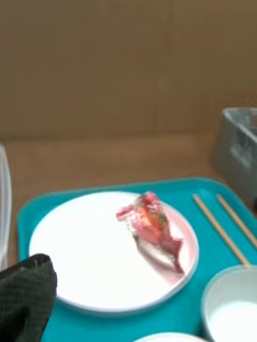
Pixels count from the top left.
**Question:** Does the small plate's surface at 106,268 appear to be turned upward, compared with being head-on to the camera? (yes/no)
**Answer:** yes

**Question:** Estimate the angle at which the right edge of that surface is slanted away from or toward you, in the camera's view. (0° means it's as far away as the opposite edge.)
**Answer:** away from me by 4°

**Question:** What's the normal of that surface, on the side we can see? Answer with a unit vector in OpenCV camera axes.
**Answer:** x=0.11, y=-0.84, z=-0.53

